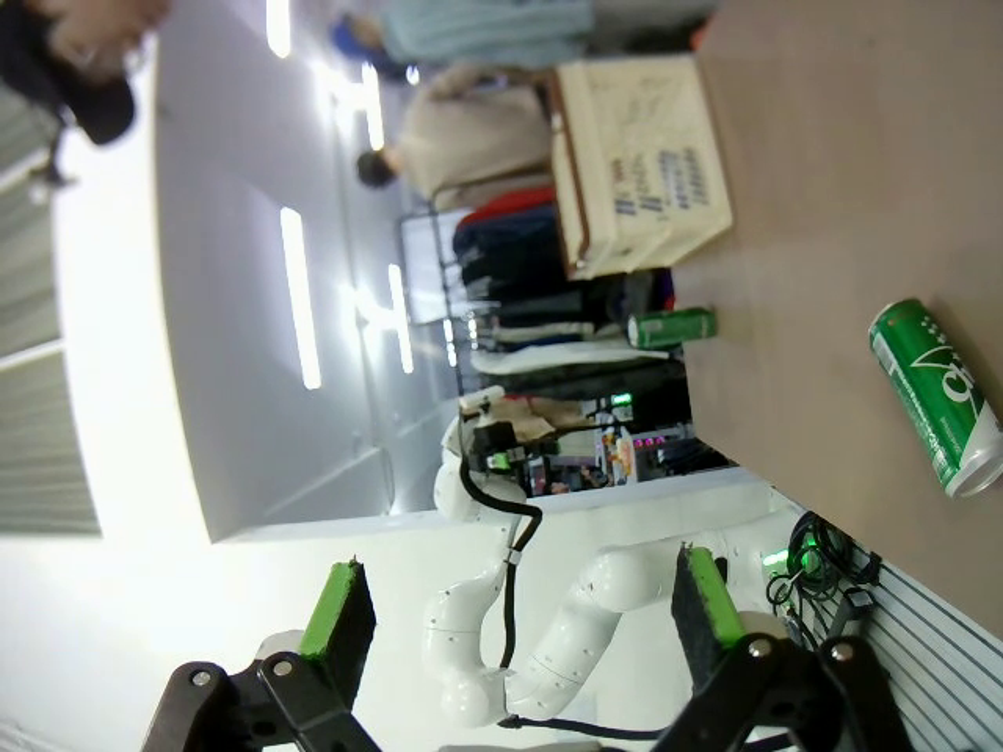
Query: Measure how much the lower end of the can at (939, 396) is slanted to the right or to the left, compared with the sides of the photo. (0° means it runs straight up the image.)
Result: Right by 30 degrees
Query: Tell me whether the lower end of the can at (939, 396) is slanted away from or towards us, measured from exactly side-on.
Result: Towards
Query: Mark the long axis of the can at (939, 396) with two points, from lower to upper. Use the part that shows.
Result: (986, 486) and (884, 309)
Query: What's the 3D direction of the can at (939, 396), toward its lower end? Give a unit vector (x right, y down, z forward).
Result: (0.04, 0.73, -0.68)
